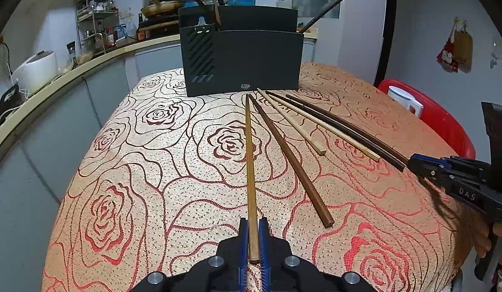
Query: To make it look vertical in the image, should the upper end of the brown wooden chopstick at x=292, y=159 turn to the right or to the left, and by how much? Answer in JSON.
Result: {"turn": "right", "degrees": 32}
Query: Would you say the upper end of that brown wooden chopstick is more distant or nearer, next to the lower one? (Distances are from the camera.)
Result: more distant
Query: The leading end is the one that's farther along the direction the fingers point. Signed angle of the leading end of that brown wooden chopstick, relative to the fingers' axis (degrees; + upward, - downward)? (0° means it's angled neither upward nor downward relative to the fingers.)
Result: 29
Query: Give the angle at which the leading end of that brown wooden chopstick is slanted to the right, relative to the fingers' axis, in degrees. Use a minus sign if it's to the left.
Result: -15
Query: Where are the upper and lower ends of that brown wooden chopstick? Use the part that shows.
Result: x=250, y=95 and x=330, y=226
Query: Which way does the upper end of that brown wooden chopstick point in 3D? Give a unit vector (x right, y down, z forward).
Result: (-0.23, -0.56, 0.79)
